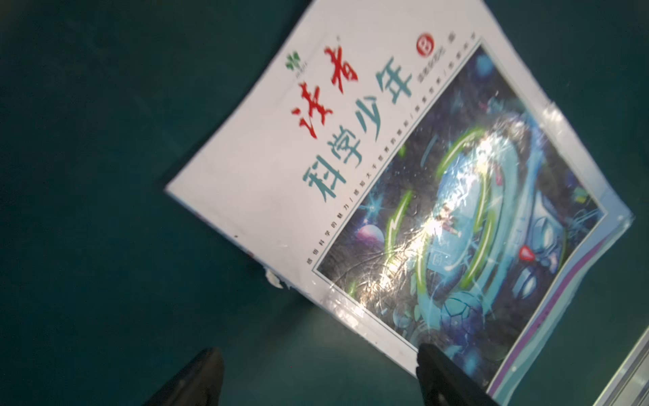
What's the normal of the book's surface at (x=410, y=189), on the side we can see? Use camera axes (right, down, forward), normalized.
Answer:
(0.21, 0.07, -0.97)
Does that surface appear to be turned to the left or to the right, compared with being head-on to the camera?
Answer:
right
